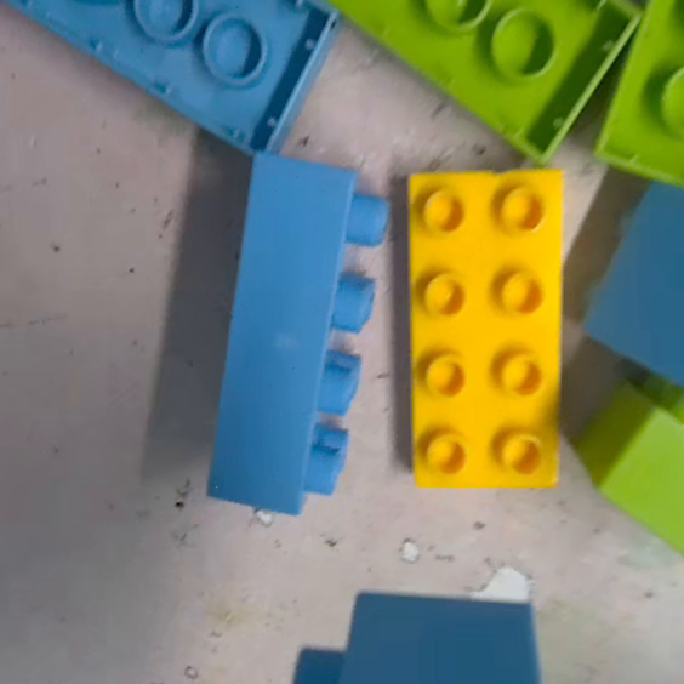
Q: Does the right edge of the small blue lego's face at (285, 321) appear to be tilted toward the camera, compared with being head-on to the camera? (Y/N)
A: Y
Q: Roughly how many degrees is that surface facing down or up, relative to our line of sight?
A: down by 7 degrees
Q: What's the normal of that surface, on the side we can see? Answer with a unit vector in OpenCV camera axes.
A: (-0.20, 0.14, -0.97)
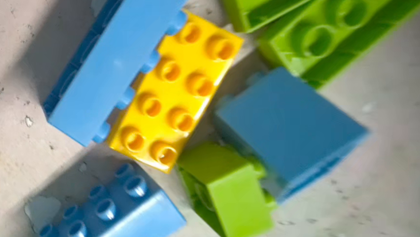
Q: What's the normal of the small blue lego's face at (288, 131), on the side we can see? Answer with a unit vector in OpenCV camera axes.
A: (0.00, -0.35, -0.94)
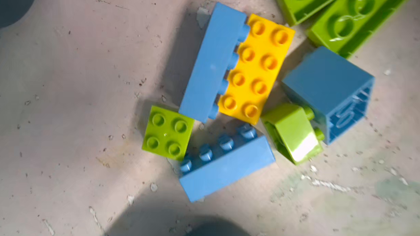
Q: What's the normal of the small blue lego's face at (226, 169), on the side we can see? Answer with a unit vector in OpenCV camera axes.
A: (0.09, 0.18, -0.98)
